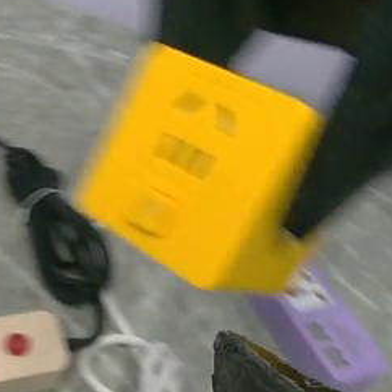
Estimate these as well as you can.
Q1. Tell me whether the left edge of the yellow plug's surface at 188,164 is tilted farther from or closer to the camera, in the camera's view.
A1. Farther.

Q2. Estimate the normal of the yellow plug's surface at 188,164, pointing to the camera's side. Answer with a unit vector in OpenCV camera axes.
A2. x=-0.41, y=-0.14, z=-0.90

